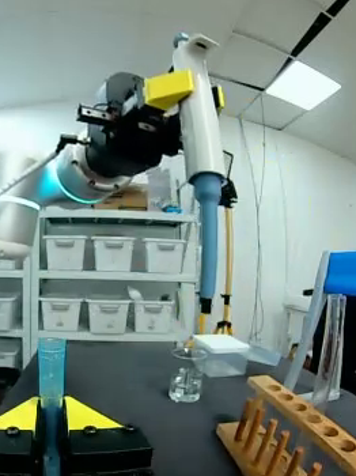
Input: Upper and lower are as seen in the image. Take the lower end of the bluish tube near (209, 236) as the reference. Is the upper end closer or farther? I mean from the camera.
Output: Farther
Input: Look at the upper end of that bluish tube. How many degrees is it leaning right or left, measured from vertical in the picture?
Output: 0 deg
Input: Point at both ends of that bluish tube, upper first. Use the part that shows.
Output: (206, 173) and (206, 298)
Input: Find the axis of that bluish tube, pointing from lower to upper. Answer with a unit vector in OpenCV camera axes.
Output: [0.03, -0.99, 0.15]
